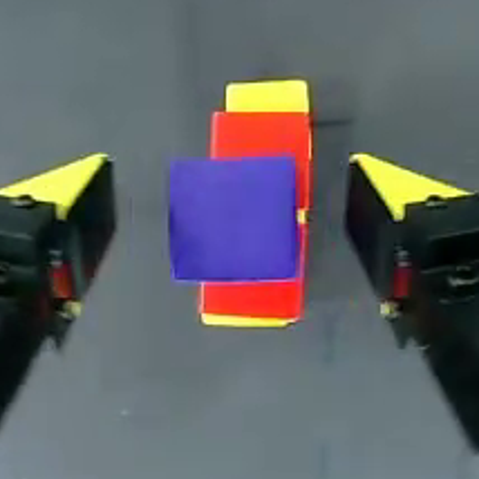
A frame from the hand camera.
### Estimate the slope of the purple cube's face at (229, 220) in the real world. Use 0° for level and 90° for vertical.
6 degrees

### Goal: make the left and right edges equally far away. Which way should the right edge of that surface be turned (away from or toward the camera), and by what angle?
turn it away from the camera by 5 degrees

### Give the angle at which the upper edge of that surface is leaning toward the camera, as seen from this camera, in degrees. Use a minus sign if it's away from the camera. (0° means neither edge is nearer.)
7

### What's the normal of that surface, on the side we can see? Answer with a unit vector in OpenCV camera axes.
[-0.06, 0.17, -0.98]

